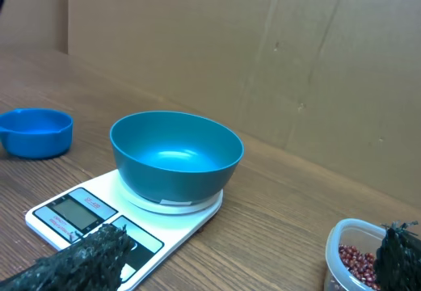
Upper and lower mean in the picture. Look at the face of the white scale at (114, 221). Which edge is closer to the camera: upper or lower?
The lower edge.
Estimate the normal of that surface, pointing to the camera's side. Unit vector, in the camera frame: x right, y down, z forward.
[0.13, -0.84, -0.53]
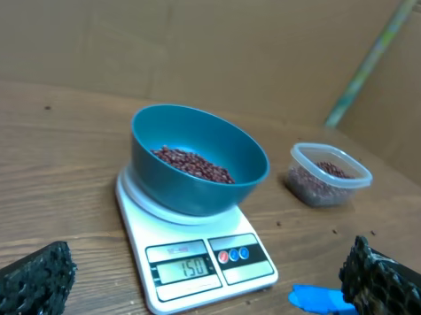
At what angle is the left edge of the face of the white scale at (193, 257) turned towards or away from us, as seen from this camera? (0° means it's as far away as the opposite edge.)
24 degrees towards us.
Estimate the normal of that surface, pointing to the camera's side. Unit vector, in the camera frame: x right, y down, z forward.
[0.39, -0.74, -0.55]
